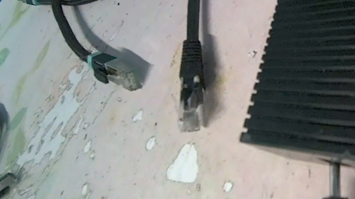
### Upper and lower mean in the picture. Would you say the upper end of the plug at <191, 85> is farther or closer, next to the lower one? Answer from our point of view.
Farther.

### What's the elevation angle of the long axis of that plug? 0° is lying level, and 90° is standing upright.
2°.

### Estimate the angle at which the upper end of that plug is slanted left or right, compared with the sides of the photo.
0°.

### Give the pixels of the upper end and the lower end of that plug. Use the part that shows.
<191, 40> and <191, 131>

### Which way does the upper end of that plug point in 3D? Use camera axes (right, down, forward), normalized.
x=0.01, y=-0.91, z=0.42

